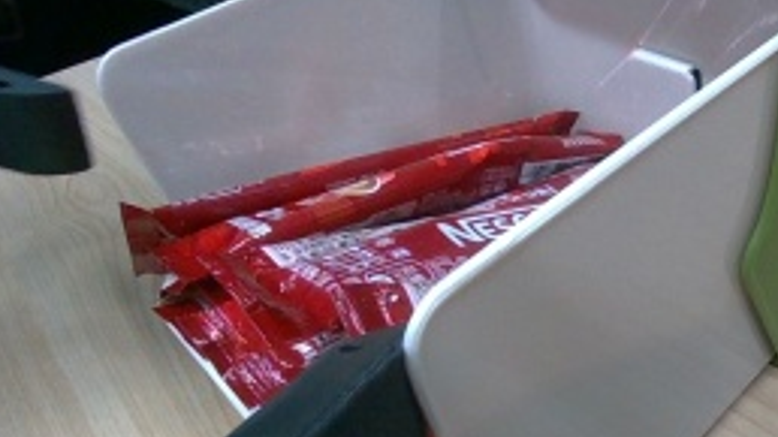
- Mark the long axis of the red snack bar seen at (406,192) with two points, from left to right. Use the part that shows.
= (158,258) and (619,136)
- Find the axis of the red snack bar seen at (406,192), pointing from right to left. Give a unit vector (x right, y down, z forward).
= [-0.87, 0.28, -0.40]
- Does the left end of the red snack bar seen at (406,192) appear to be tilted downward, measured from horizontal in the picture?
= Yep.
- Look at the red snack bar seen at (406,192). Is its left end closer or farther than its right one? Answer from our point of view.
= Closer.
